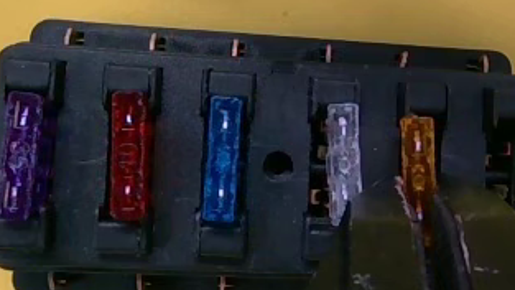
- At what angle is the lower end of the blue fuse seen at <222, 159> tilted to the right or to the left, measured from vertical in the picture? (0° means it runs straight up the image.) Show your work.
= Ends: lower <217, 223>; upper <227, 97>
Result: 5° left
